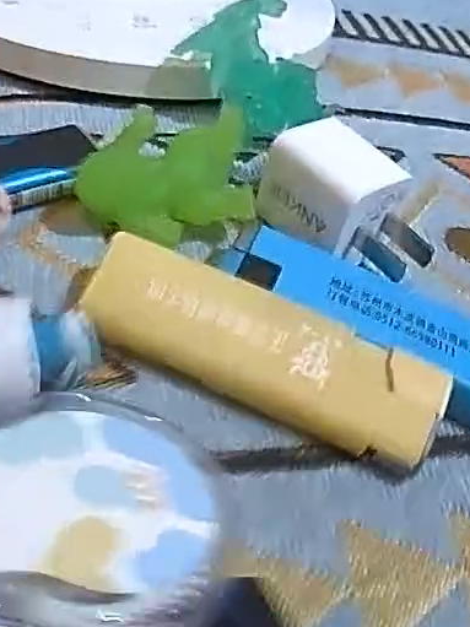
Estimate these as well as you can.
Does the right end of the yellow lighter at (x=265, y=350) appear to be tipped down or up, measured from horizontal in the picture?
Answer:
down
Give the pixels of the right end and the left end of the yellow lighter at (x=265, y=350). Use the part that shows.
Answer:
(x=434, y=434) and (x=92, y=271)
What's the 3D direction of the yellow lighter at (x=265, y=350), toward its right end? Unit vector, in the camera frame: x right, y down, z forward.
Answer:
(0.91, 0.41, -0.04)
